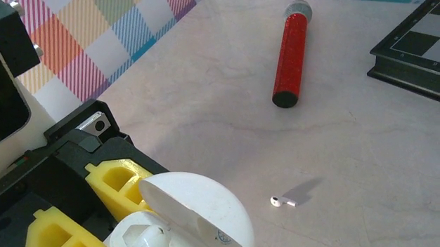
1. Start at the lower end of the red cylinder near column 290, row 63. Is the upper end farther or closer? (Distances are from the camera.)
Farther
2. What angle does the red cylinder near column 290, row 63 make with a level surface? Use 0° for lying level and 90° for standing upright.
3 deg
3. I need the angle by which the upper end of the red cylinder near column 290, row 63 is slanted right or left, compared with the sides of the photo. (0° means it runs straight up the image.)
8 deg right
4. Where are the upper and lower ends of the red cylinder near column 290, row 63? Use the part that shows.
column 297, row 12 and column 284, row 107
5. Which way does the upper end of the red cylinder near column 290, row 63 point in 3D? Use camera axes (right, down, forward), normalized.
(0.21, -0.79, 0.57)
